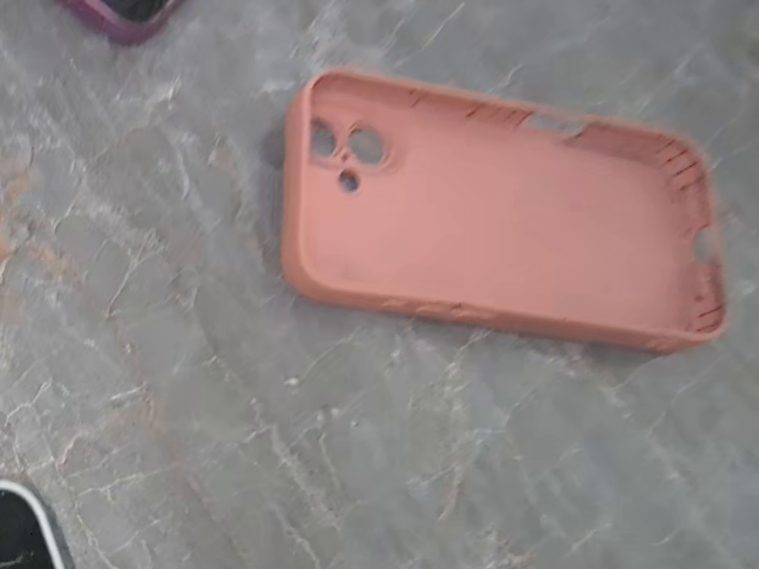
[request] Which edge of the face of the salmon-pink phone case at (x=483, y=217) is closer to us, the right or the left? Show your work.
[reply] Normal (right, down, forward): x=0.61, y=-0.44, z=-0.66
Result: left
